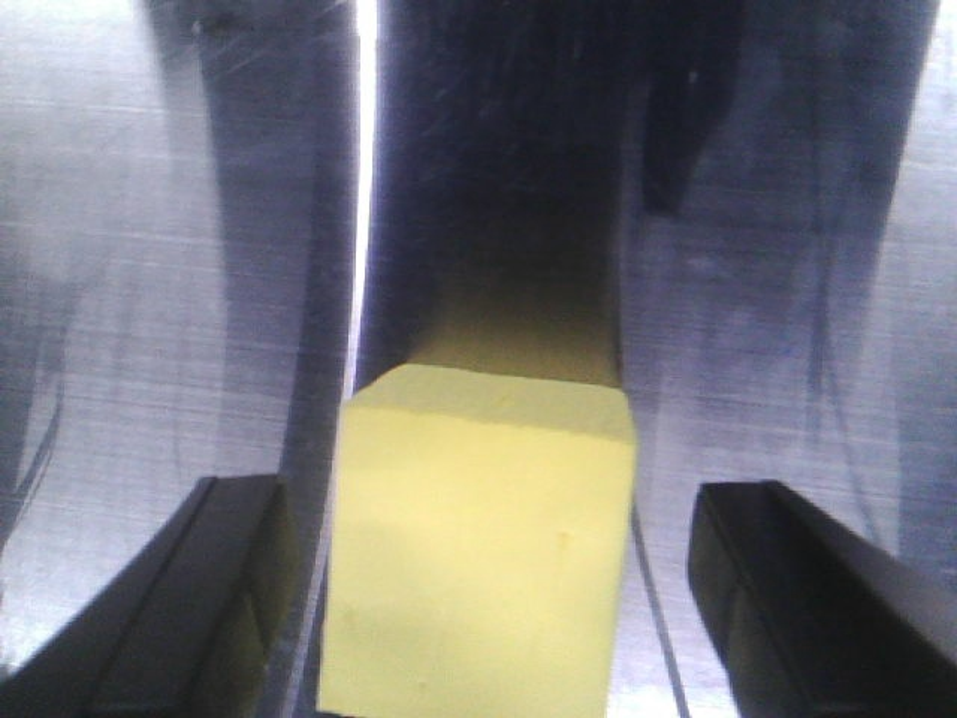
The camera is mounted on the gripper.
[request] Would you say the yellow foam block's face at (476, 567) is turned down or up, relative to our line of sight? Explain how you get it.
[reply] Normal (right, down, forward): (-0.14, 0.11, -0.98)
Result: Down
